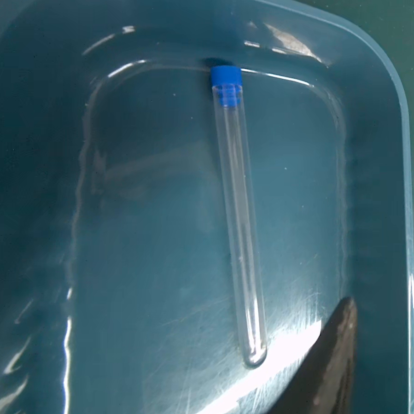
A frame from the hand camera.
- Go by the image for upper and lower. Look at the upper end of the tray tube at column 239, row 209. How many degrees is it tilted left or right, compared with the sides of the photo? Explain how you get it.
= Ends: upper column 224, row 65; lower column 255, row 367
Result: 6 degrees left.
